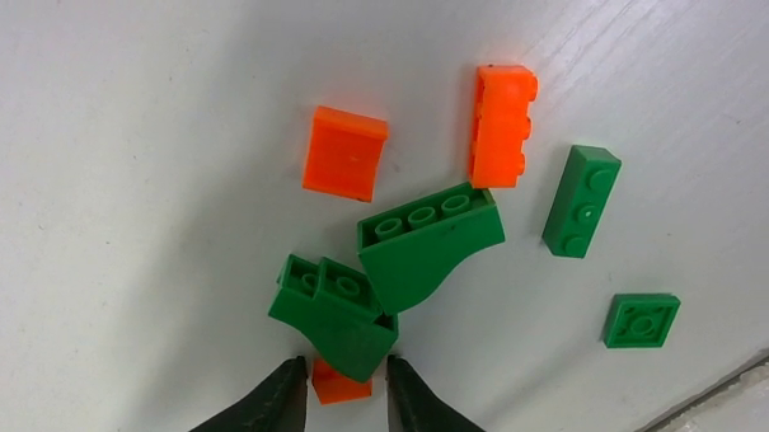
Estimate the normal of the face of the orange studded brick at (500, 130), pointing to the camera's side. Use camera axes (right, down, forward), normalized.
(-0.01, 0.39, -0.92)
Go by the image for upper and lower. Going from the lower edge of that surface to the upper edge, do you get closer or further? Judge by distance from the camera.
closer
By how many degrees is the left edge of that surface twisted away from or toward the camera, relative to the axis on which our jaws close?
3 deg away
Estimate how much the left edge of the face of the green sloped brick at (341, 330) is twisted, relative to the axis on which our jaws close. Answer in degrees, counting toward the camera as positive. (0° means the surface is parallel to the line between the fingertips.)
-2
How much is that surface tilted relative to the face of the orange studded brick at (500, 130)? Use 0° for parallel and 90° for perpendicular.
4 deg
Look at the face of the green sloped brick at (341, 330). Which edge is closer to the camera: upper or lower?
upper
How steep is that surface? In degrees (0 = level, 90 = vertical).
2 deg
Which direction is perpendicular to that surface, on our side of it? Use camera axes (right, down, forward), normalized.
(0.01, 0.44, -0.90)
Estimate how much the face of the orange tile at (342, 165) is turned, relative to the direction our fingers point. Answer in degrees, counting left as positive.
-5
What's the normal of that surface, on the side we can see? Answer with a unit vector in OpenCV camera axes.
(0.11, 0.18, -0.98)
